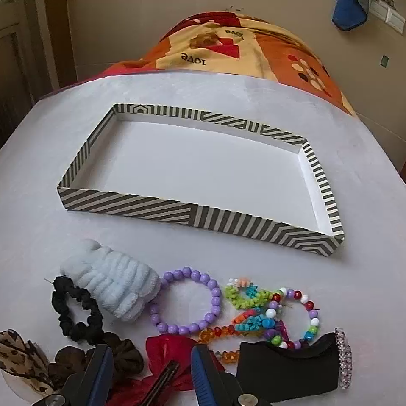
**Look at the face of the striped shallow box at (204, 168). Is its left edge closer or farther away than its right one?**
closer

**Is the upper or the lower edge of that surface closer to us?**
lower

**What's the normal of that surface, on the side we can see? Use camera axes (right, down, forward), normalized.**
[0.17, -0.69, -0.71]

